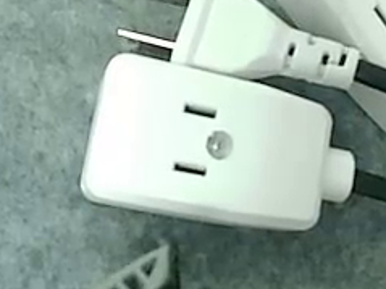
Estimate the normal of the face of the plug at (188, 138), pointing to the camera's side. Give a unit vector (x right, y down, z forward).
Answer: (0.20, -0.16, -0.97)
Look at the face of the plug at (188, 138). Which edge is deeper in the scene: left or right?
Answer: the right edge
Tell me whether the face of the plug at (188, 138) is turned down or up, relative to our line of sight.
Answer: up
